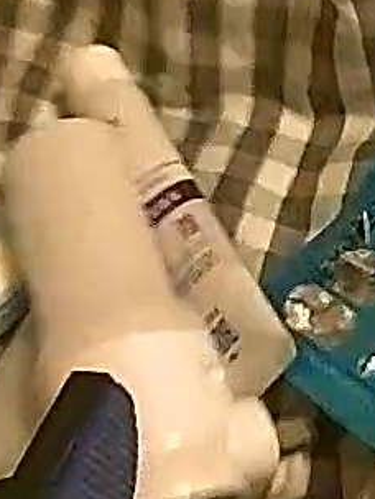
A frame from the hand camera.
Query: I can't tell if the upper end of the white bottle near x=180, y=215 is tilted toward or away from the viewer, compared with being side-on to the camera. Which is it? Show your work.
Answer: Ends: upper x=87, y=42; lower x=277, y=385
Axis, lower to upper (right, down, forward): (-0.42, -0.75, 0.51)
Result: away from the viewer
